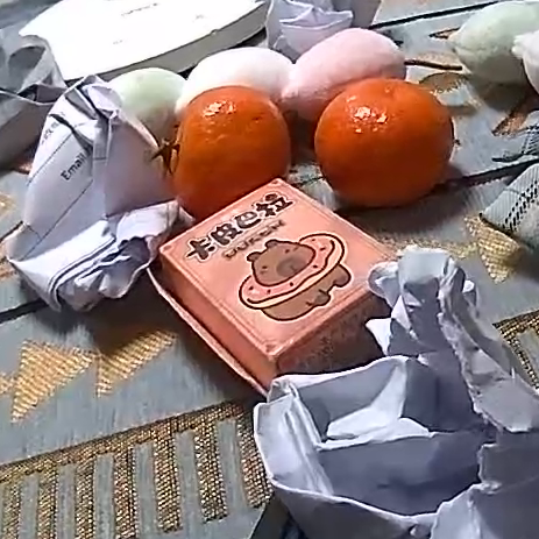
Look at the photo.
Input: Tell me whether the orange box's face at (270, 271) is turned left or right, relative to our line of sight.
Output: left
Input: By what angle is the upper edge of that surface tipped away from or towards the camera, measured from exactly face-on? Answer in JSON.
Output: {"direction": "away", "degrees": 48}
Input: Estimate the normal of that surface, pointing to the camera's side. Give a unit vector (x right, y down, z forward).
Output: [-0.24, -0.73, -0.64]
